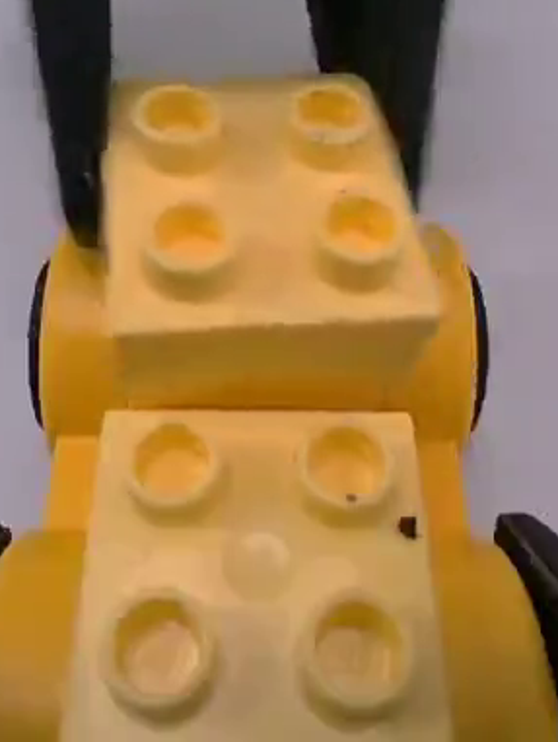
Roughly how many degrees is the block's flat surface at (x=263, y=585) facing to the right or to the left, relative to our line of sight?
to the right by 2°
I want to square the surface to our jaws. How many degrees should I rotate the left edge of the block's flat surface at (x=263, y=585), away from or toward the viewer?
turn it away from the viewer by 2°
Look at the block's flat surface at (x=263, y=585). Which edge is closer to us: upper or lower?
the lower edge
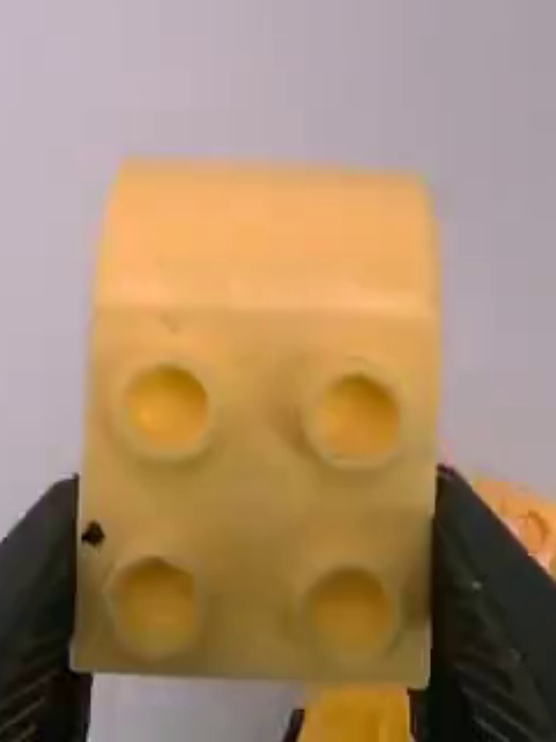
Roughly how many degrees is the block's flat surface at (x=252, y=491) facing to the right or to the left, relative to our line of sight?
to the left by 3°
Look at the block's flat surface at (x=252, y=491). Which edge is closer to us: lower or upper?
the upper edge
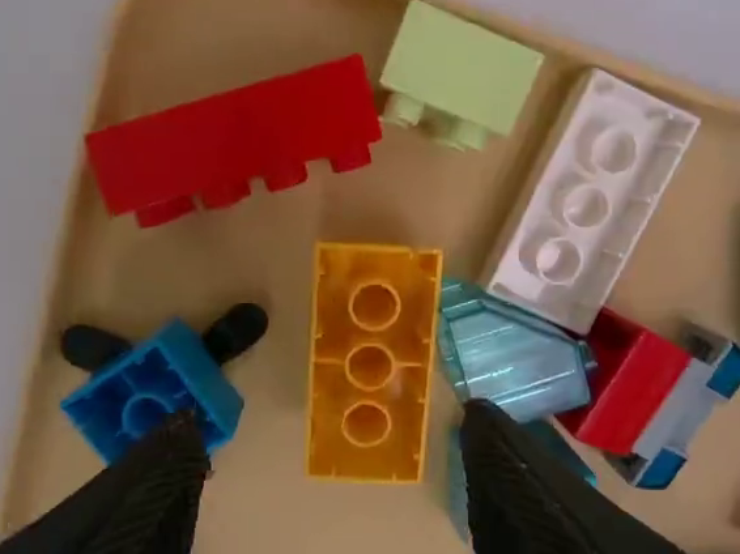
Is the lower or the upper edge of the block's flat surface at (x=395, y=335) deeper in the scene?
the lower edge
